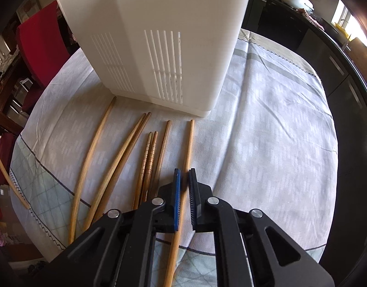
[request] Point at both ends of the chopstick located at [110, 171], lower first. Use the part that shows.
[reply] [84, 231] and [145, 113]
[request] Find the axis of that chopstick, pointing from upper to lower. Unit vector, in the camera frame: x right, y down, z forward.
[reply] [-0.43, 0.85, -0.30]
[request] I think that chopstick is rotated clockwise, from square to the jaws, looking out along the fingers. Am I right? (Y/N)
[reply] Y
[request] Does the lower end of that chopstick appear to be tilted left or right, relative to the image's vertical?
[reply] Left
